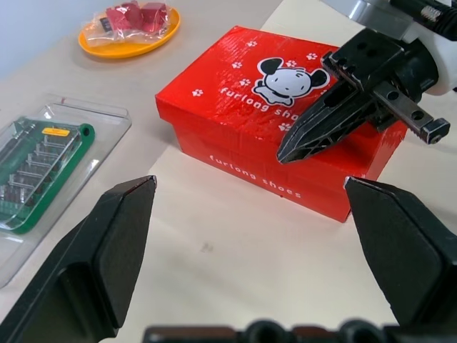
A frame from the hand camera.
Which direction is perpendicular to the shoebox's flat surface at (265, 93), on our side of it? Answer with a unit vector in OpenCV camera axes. [-0.15, -0.59, -0.79]
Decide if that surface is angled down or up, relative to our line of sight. Up
